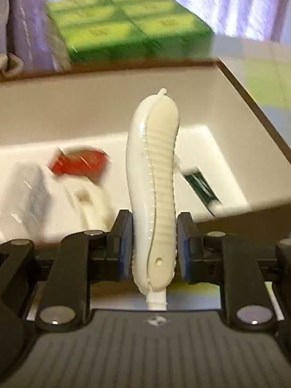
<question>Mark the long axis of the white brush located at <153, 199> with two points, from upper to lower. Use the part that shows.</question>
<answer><154, 88> and <153, 308></answer>
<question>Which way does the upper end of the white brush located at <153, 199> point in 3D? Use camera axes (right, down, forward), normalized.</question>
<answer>[0.02, -0.89, 0.45]</answer>
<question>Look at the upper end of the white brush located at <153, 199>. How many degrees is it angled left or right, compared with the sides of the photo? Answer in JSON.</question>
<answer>{"direction": "none", "degrees": 0}</answer>
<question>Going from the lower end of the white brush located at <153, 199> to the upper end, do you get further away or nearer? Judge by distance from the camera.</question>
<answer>further away</answer>
